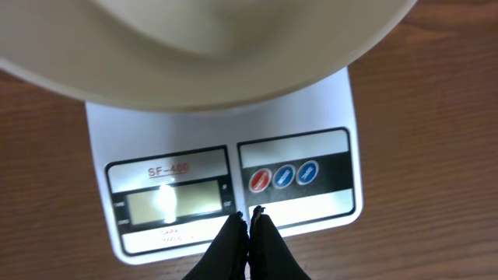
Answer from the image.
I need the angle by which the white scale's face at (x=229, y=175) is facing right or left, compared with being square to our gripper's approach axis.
7 deg right
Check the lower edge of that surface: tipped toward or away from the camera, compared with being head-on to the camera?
away
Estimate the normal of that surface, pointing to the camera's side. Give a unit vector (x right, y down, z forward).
(0.11, 0.09, -0.99)
